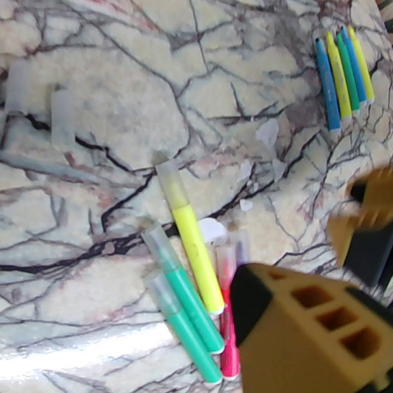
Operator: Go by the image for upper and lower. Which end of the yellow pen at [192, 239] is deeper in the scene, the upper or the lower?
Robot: lower
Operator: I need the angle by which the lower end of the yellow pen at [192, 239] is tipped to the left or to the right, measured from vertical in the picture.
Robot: right by 20 degrees
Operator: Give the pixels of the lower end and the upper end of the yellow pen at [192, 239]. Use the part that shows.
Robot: [218, 314] and [163, 162]
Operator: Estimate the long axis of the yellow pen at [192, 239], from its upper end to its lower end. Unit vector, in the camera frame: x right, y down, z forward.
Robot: [0.36, 0.92, 0.18]
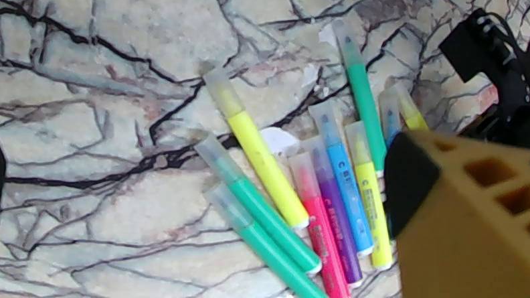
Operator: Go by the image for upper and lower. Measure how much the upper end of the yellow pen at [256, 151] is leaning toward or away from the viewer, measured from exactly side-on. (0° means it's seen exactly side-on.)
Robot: toward by 3 degrees
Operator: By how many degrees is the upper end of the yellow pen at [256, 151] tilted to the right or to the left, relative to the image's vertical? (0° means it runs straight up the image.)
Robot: left by 31 degrees
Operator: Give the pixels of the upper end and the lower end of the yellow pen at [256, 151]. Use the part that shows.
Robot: [209, 70] and [303, 228]
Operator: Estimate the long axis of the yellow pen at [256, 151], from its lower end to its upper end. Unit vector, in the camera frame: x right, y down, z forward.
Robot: [-0.50, -0.86, -0.05]
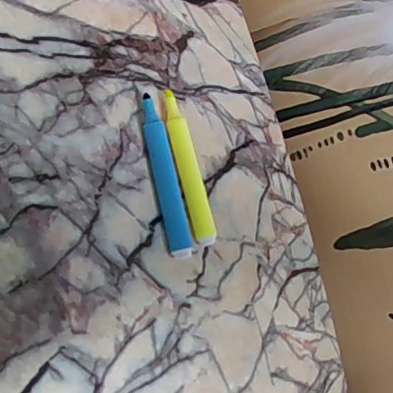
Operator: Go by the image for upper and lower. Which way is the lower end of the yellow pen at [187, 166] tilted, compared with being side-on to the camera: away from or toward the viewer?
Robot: toward
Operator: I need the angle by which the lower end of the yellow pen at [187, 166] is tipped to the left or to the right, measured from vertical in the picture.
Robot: right by 15 degrees
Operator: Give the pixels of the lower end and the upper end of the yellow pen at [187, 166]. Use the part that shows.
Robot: [208, 244] and [167, 90]
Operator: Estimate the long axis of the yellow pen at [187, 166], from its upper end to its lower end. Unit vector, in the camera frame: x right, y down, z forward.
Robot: [0.25, 0.96, -0.14]
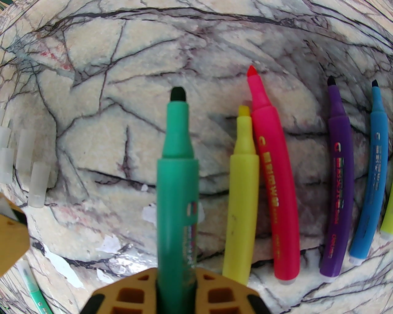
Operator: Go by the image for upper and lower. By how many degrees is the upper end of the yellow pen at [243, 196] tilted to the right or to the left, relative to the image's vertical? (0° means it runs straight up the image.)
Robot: right by 3 degrees
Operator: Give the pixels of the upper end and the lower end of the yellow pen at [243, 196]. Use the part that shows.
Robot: [243, 105] and [233, 284]
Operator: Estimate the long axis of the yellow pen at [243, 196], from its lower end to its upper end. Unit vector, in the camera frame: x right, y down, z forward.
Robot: [0.03, -1.00, 0.07]
